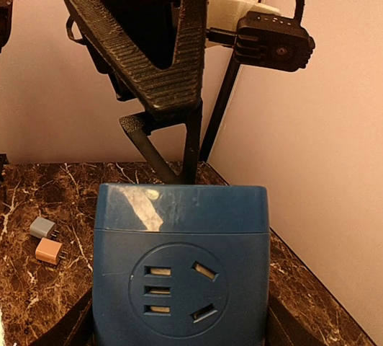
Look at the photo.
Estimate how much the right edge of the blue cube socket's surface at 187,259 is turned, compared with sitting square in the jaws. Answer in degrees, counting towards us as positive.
1
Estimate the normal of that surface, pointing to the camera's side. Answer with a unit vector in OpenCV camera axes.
x=0.03, y=-0.21, z=-0.98
